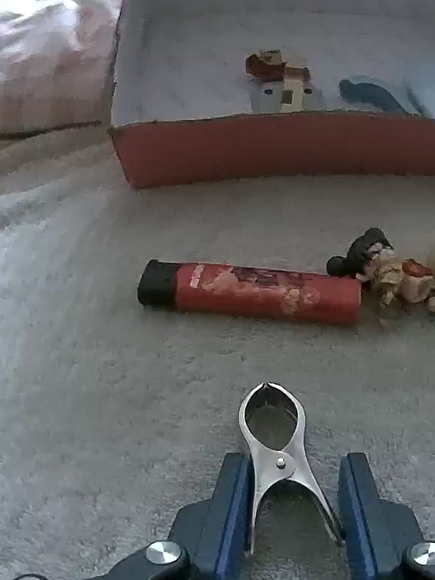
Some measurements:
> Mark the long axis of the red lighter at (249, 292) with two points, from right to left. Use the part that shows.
(360, 305) and (137, 282)
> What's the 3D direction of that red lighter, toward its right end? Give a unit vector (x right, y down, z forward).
x=0.97, y=0.10, z=-0.21
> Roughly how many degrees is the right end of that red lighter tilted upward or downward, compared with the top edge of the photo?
down by 6 degrees
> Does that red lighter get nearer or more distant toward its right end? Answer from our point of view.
nearer
